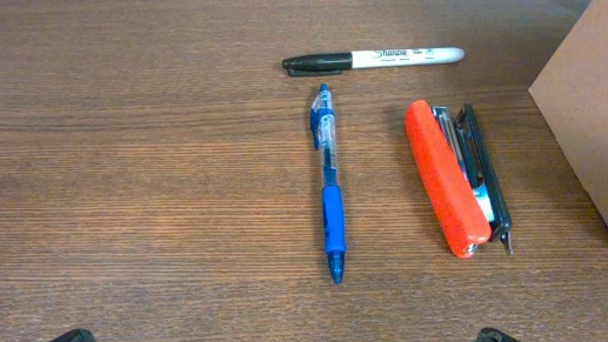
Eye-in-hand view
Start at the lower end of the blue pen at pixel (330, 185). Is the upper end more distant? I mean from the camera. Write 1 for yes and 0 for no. 1
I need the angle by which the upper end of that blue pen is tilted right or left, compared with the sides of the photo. 6° left
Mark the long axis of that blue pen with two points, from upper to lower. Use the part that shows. (319, 84) and (341, 283)
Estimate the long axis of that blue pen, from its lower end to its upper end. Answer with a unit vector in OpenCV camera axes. (-0.05, -0.78, 0.62)
